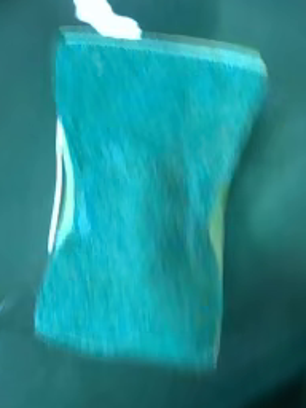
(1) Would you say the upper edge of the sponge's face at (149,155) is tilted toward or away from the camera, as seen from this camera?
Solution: Toward the camera
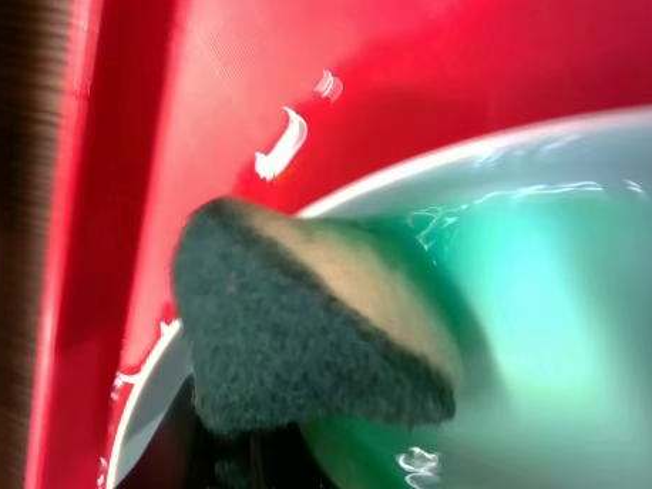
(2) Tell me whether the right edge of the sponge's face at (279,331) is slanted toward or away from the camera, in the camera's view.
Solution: Toward the camera
